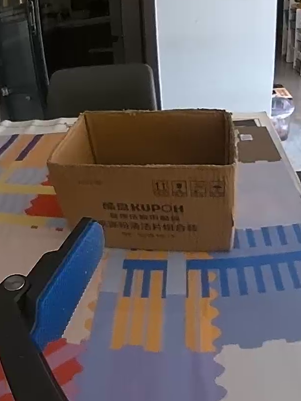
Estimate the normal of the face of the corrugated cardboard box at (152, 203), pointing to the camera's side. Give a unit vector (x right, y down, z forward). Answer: x=-0.17, y=0.68, z=-0.72
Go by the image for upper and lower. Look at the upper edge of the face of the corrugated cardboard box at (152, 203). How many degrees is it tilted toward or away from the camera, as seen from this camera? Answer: toward by 44 deg
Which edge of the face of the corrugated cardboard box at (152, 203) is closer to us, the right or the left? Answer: right
